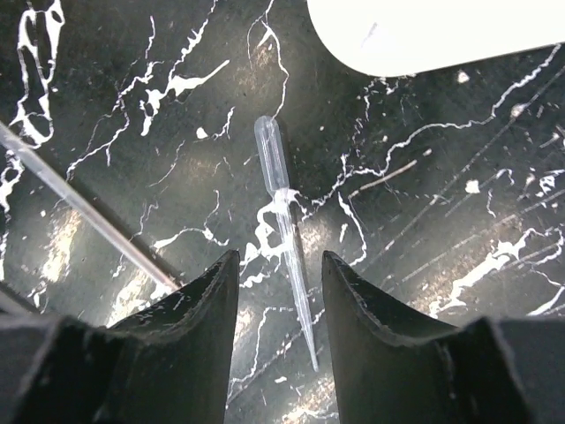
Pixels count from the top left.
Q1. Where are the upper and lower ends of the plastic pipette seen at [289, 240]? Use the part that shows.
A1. [264, 116] and [315, 370]

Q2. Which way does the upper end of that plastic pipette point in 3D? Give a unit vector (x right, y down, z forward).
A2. (-0.19, -0.94, -0.28)

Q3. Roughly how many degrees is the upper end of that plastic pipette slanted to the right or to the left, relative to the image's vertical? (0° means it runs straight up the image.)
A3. 11 degrees left

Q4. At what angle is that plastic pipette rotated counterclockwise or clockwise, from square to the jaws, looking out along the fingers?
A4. 12 degrees CCW

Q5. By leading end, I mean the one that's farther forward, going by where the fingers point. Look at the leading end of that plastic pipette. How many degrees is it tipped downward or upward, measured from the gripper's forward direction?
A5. 58 degrees up

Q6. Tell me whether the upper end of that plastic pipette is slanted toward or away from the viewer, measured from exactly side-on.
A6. toward

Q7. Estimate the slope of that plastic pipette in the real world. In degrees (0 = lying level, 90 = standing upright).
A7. 0 degrees

